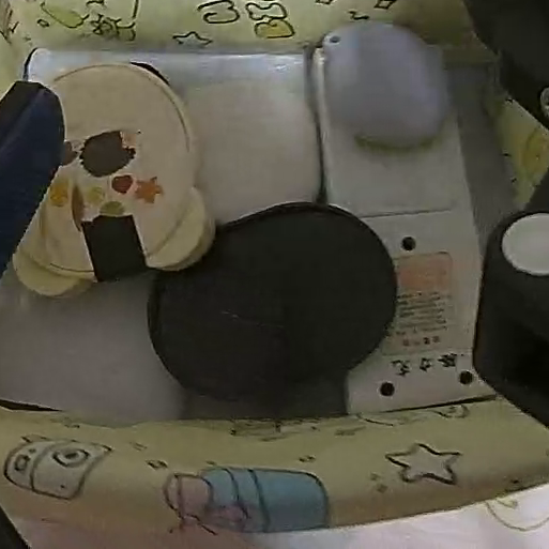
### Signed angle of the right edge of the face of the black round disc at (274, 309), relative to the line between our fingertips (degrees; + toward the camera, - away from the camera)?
6

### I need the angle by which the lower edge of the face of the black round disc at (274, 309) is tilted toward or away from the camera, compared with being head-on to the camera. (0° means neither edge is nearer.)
5 deg toward

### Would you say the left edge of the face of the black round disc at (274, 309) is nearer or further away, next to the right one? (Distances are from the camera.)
further away

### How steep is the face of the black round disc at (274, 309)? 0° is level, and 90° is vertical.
8 deg

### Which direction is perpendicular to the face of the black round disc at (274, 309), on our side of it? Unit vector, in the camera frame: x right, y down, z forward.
(-0.14, -0.14, -0.98)

